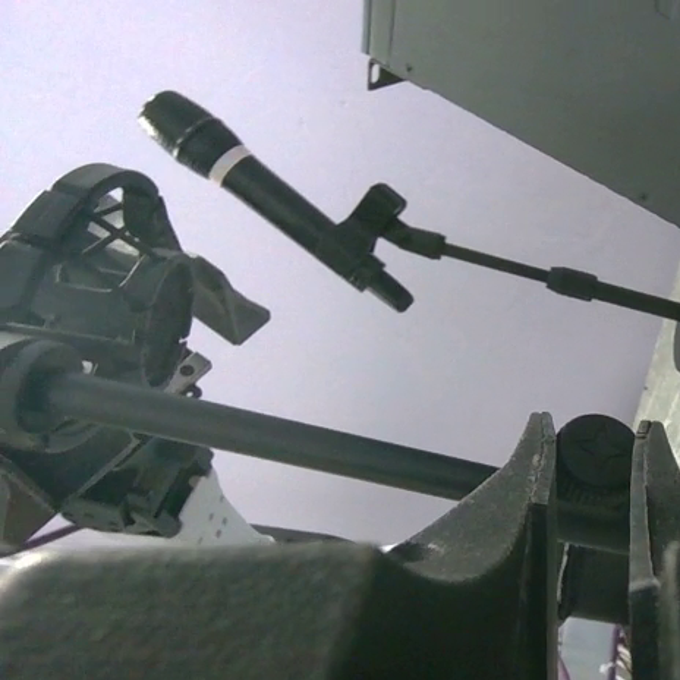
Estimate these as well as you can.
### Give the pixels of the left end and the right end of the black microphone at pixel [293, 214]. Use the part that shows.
[148, 102] and [410, 305]

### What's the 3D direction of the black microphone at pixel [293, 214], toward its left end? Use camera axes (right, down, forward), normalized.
[-0.78, -0.62, 0.05]

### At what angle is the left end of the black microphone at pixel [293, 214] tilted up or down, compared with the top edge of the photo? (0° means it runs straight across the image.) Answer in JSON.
{"direction": "up", "degrees": 38}

